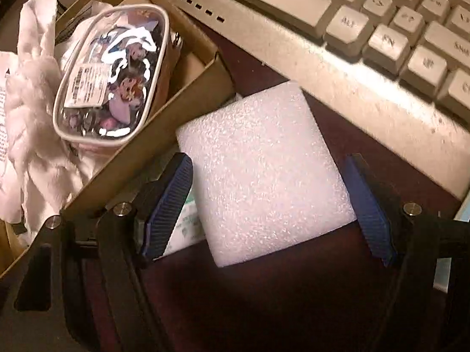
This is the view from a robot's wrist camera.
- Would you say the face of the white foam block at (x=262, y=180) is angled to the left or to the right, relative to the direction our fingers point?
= left
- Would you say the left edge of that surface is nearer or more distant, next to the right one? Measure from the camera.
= more distant
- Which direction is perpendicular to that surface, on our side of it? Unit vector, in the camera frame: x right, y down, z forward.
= [-0.26, -0.15, -0.95]
